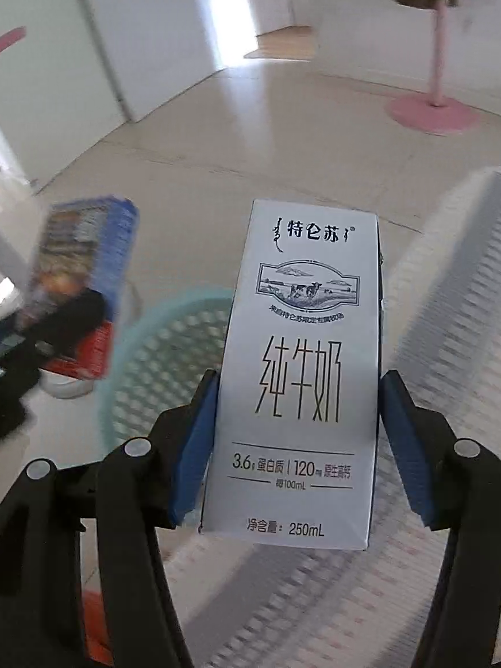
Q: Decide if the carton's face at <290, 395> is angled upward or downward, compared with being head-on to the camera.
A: up
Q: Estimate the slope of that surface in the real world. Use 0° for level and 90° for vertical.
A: 11 degrees
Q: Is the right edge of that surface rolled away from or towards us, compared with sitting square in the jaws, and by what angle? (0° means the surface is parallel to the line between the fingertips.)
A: away by 3 degrees
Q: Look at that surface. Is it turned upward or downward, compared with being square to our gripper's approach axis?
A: up
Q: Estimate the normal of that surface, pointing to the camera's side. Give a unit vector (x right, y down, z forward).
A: [-0.08, -0.38, -0.92]
